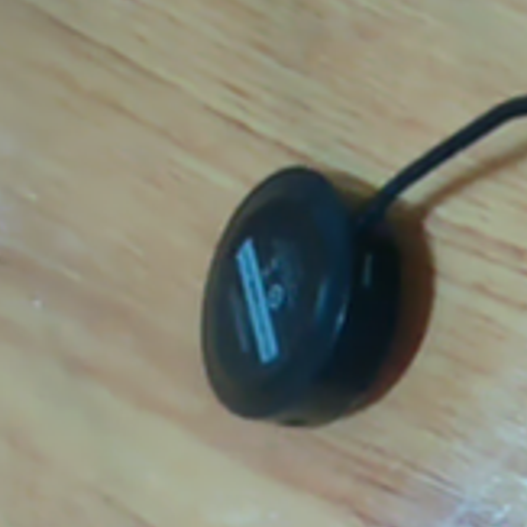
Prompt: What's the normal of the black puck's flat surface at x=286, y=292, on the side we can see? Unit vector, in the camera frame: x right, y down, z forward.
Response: x=-0.67, y=-0.22, z=-0.71

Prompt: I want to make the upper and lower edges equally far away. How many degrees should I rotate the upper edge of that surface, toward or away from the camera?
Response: Turn it toward the camera by 16 degrees.

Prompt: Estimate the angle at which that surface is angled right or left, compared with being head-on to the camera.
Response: Left by 43 degrees.

